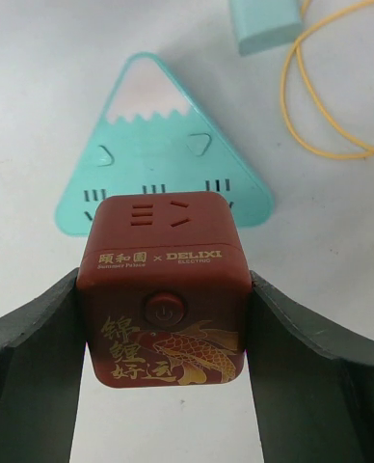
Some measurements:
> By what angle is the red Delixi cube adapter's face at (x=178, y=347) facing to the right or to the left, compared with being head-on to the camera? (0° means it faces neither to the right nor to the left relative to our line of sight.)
2° right
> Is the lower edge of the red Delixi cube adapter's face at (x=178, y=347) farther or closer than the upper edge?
Farther
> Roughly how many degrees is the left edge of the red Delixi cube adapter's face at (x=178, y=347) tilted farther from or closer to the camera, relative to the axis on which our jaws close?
1° closer
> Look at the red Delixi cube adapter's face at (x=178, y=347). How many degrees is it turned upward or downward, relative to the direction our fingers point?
23° up
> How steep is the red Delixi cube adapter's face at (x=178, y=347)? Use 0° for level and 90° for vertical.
29°
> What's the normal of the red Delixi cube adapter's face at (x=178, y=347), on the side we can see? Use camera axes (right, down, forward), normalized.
x=0.05, y=0.45, z=-0.89
